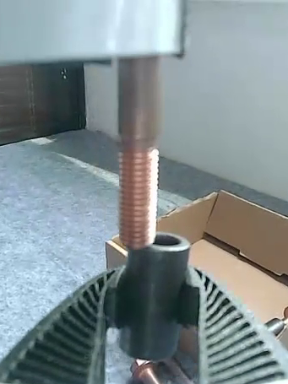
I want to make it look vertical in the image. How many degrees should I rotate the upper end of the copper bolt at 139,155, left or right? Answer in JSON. {"turn": "left", "degrees": 1}
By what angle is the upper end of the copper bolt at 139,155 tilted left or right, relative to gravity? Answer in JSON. {"direction": "right", "degrees": 1}
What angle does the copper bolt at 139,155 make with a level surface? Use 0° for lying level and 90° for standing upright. 74°.
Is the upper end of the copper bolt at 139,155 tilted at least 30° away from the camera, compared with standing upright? No.
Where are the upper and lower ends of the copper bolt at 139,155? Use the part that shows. 140,56 and 138,248
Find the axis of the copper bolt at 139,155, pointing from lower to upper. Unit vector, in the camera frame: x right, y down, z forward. (0.01, -0.99, -0.15)
